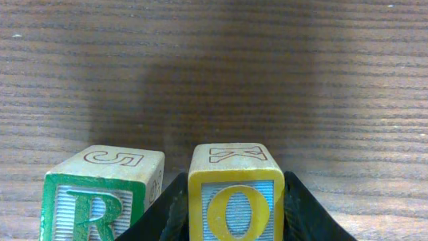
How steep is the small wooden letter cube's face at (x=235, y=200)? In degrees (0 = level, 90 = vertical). 4 degrees
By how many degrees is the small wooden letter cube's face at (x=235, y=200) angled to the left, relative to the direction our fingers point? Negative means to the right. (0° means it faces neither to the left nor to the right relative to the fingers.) -3
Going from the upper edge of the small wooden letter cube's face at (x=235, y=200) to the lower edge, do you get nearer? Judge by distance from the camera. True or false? False
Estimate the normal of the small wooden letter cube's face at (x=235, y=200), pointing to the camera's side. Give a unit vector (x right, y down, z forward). [-0.02, 0.11, -0.99]
